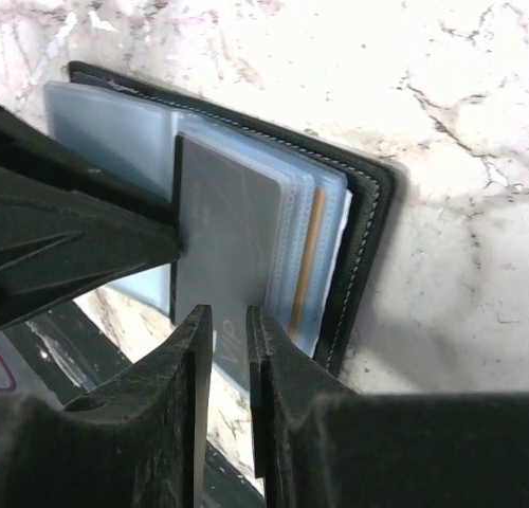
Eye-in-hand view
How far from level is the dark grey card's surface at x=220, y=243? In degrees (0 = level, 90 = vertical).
4°
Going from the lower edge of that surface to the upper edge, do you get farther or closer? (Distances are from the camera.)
closer
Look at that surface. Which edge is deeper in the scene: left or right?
left
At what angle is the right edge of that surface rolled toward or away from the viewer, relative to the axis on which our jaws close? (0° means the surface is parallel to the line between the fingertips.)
toward by 45°
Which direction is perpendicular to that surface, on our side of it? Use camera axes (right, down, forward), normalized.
x=-0.68, y=0.29, z=-0.67
